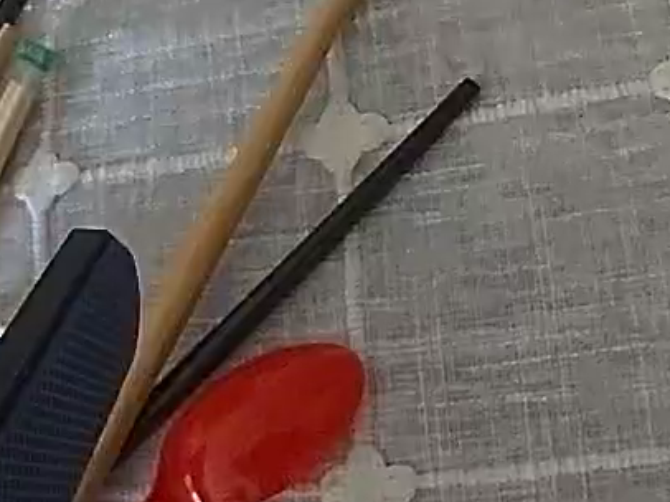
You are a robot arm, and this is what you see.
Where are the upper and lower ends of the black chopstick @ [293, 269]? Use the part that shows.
[475, 81] and [110, 452]
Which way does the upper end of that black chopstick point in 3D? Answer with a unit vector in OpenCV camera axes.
x=0.69, y=-0.72, z=-0.08
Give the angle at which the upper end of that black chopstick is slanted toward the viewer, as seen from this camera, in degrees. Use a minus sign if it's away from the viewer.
7
